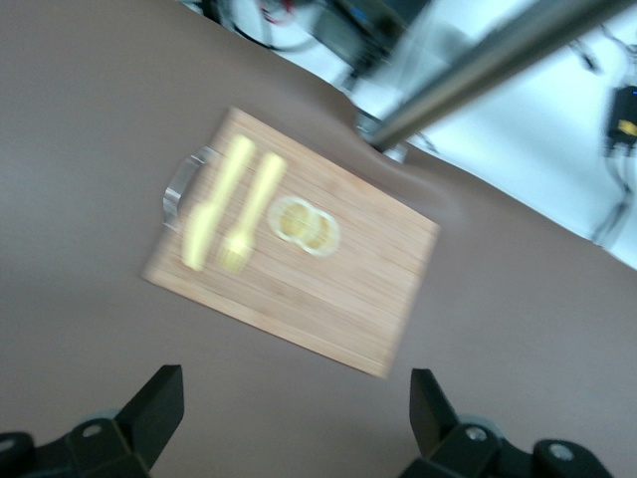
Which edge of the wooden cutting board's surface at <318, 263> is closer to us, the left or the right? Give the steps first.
Normal (right, down, forward): [0.36, -0.09, -0.93]
Result: Left.
